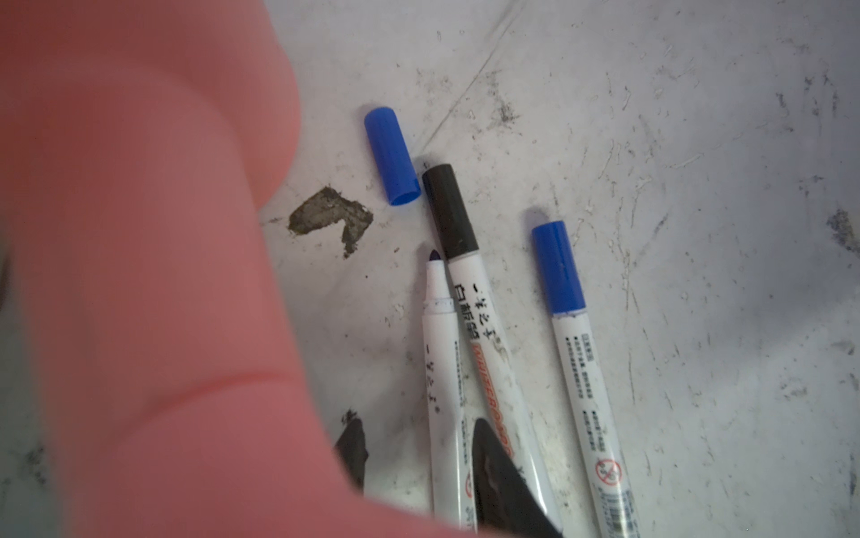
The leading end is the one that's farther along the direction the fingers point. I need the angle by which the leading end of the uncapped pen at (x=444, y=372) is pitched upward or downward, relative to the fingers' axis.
upward by 60°
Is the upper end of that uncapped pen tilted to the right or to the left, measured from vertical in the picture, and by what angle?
to the left by 4°
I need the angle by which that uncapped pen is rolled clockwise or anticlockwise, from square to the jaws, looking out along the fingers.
anticlockwise by 5°
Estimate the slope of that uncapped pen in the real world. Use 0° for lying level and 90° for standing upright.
4°
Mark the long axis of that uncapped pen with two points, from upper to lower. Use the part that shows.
(x=435, y=250) and (x=455, y=529)
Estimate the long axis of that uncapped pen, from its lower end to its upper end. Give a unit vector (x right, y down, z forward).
[-0.08, -1.00, 0.04]
